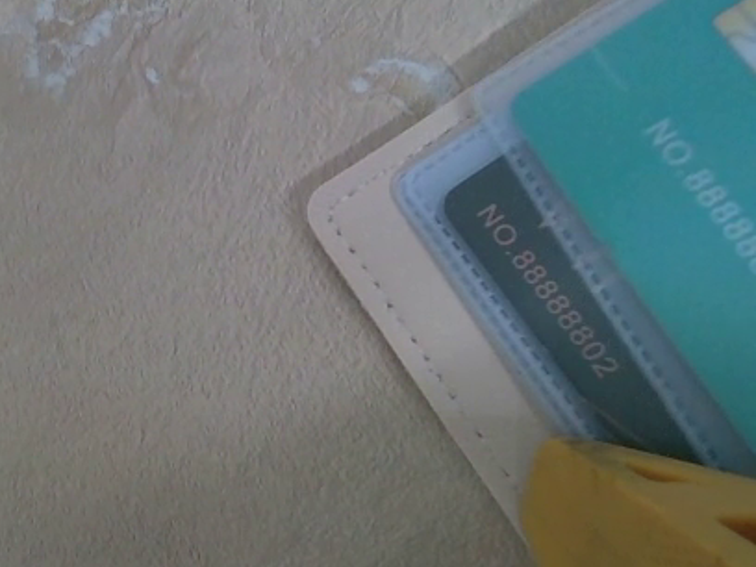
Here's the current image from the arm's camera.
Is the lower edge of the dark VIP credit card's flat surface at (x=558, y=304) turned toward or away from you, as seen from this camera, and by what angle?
1° toward me
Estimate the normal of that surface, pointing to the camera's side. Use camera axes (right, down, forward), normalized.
(-0.06, -0.04, -1.00)
